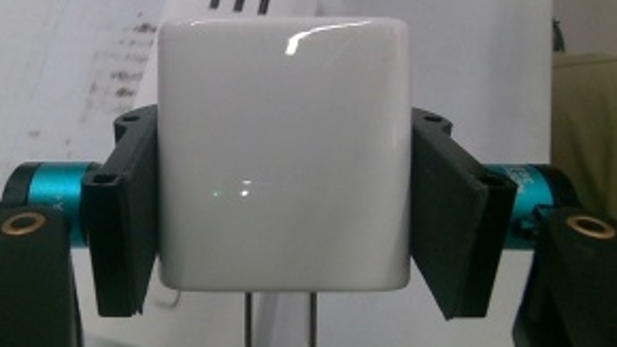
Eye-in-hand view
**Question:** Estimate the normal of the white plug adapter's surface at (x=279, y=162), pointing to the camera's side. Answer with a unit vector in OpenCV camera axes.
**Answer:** x=0.14, y=0.09, z=-0.99

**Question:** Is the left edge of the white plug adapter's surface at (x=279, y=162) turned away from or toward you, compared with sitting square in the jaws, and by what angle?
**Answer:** away from me by 1°

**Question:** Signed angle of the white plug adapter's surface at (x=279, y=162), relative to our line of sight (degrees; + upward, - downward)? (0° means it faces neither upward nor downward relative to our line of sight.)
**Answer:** -4

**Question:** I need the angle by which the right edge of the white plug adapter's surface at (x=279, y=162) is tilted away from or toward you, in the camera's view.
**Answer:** away from me by 4°

